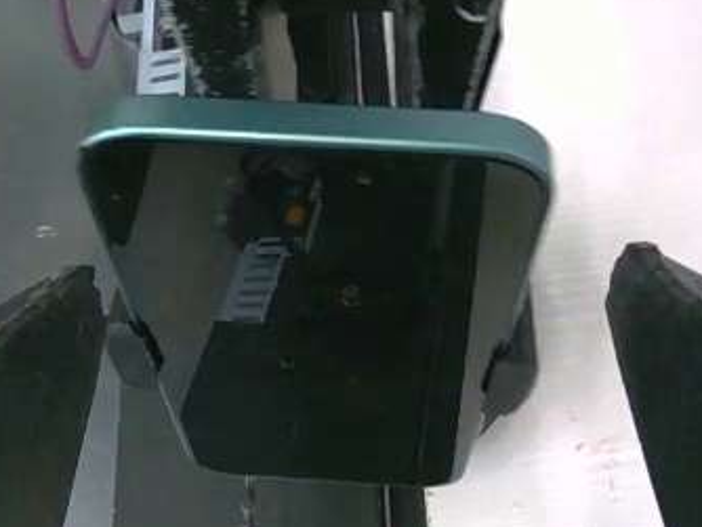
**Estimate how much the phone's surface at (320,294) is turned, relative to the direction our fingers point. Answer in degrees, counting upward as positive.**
-1

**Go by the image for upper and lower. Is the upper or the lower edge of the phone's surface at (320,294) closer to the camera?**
Upper.

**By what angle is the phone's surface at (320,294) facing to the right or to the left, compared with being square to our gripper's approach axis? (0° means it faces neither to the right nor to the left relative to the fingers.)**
3° left.

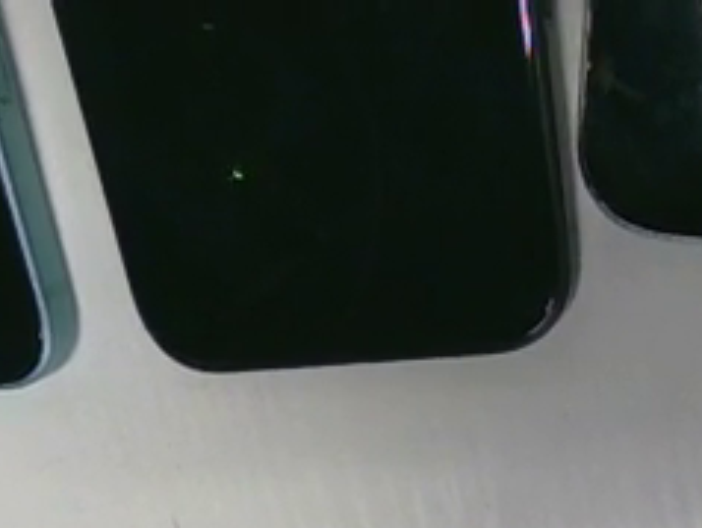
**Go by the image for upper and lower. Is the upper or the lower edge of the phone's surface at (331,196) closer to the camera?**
Upper.

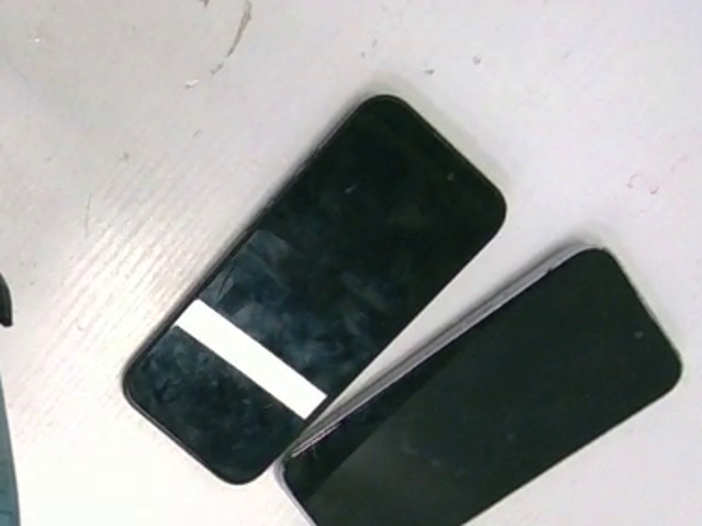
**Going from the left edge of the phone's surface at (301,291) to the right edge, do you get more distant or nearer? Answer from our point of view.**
More distant.

